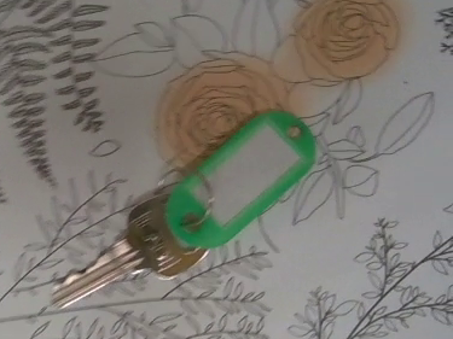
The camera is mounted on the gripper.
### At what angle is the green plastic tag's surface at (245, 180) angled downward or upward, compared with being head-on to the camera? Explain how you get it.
Normal (right, down, forward): [0.16, -0.07, -0.98]
Result: up by 3 degrees

